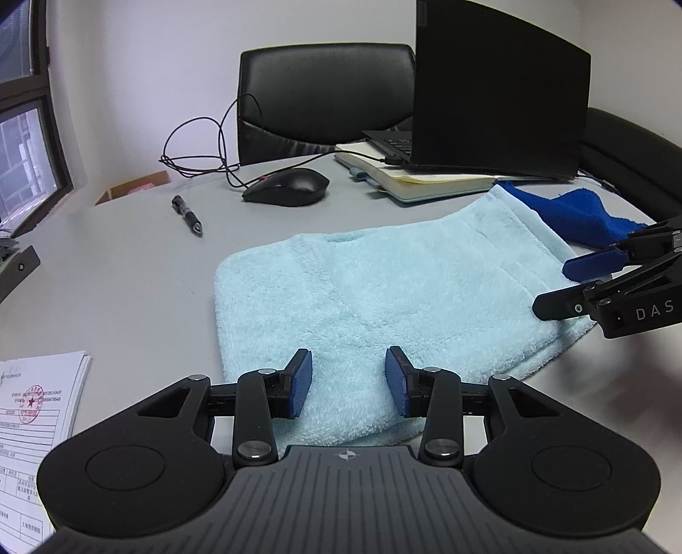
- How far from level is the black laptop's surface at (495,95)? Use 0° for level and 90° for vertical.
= 87°
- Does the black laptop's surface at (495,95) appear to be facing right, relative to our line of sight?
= Yep
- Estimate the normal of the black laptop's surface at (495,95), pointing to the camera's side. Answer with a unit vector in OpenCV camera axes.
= x=0.22, y=0.55, z=-0.81
